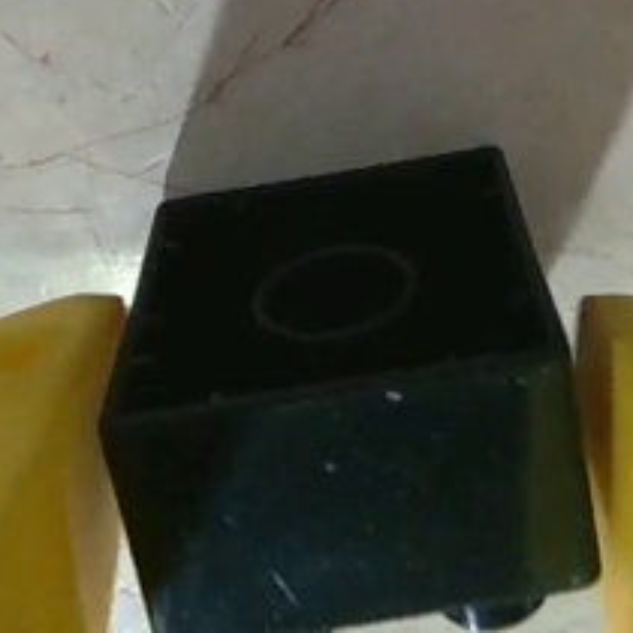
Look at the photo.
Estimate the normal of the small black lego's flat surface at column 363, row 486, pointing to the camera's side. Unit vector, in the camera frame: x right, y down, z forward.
[0.00, 0.50, -0.86]
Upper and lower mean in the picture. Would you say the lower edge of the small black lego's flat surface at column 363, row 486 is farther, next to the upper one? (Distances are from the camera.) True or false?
true
